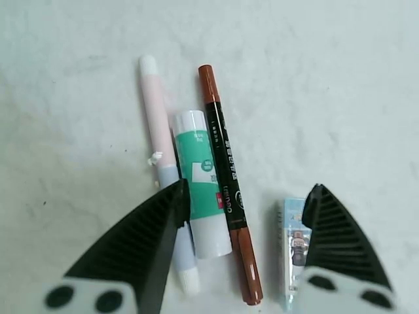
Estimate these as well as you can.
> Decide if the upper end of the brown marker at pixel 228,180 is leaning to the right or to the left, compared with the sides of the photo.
Left
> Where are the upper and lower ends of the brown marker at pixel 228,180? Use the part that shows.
203,65 and 254,305
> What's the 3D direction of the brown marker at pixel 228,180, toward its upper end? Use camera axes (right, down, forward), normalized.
x=-0.20, y=-0.97, z=0.17
